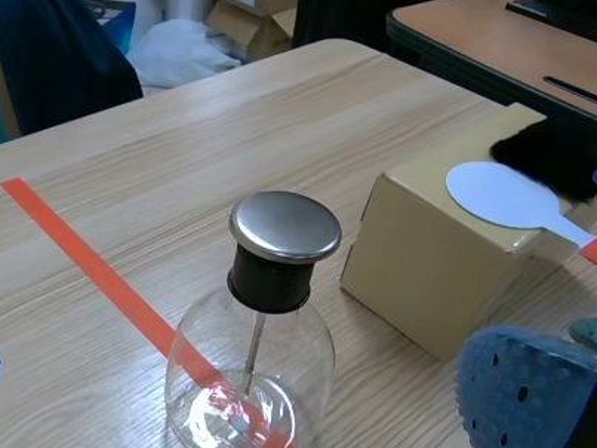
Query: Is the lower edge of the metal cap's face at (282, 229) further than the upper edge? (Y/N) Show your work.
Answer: Normal (right, down, forward): [0.18, -0.77, -0.61]
Result: N
